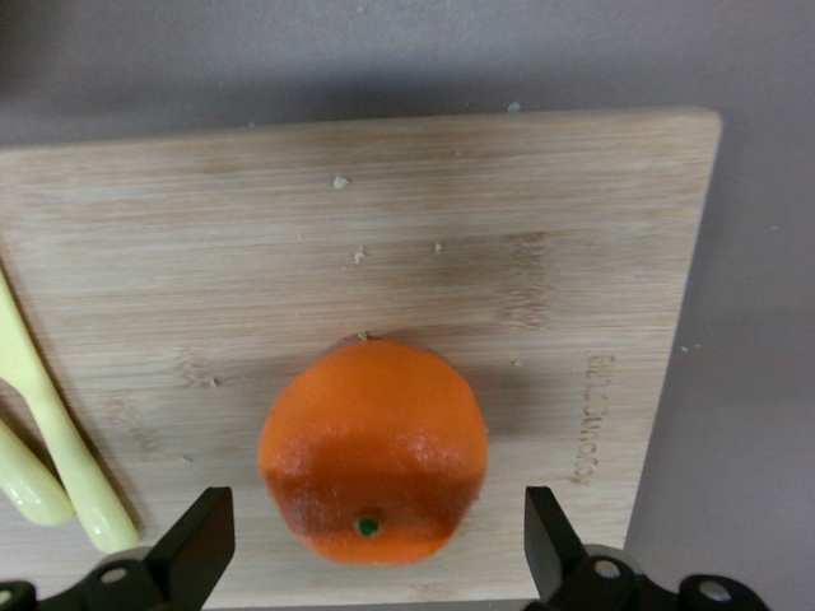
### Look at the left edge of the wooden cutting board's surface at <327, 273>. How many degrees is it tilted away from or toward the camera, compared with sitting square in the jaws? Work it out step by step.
Normal (right, down, forward): x=-0.01, y=0.47, z=-0.88
Line between the fingertips: x=1.00, y=-0.02, z=-0.01
Result: 0 degrees

